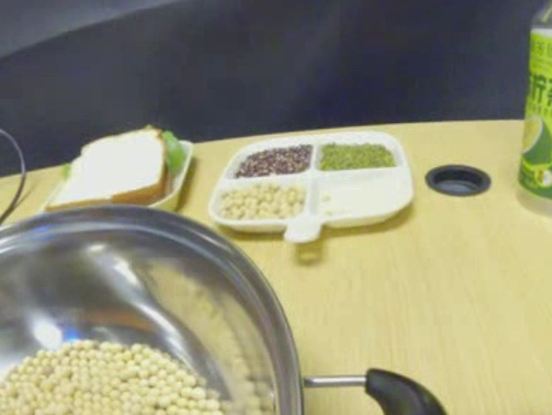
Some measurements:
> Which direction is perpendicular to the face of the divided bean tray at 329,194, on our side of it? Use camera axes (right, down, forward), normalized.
[-0.18, -0.82, -0.54]
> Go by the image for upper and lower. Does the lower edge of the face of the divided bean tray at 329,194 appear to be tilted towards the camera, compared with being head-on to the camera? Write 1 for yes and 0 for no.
1
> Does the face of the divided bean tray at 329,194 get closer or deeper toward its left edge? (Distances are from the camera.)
deeper
